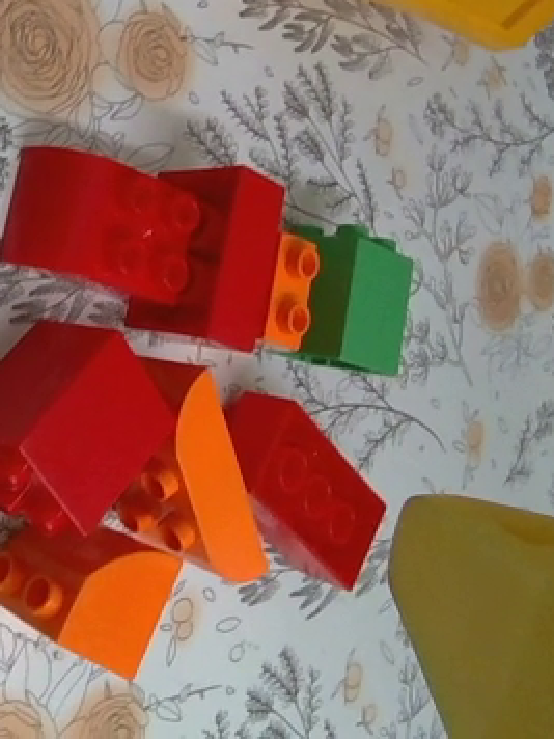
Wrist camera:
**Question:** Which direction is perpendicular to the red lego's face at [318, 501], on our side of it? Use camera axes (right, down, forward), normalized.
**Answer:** x=0.75, y=0.13, z=-0.65

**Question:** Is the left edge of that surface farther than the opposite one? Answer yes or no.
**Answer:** no

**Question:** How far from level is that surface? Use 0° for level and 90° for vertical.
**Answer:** 3°

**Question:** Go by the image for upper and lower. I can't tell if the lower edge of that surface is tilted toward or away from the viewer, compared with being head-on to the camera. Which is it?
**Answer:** away from the viewer

